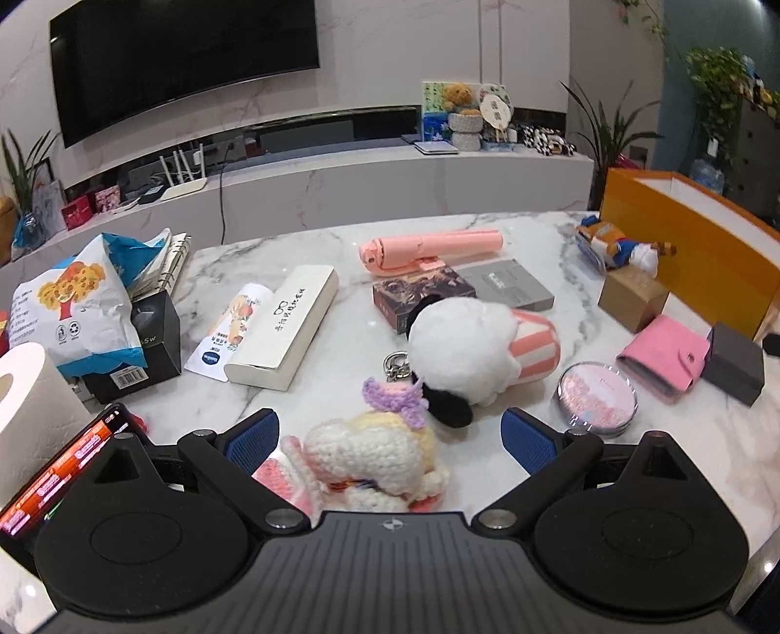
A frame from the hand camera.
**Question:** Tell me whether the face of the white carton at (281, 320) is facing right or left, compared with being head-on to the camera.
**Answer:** left

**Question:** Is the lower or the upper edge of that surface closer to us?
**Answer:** lower

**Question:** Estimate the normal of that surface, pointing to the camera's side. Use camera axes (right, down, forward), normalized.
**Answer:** x=-0.07, y=-0.78, z=-0.63

